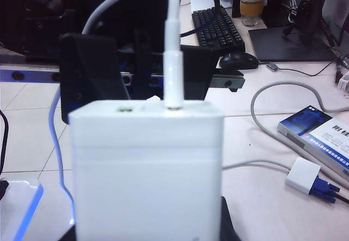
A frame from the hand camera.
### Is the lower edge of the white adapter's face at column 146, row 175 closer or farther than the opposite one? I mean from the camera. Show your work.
Normal (right, down, forward): x=0.04, y=0.21, z=-0.98
Result: farther

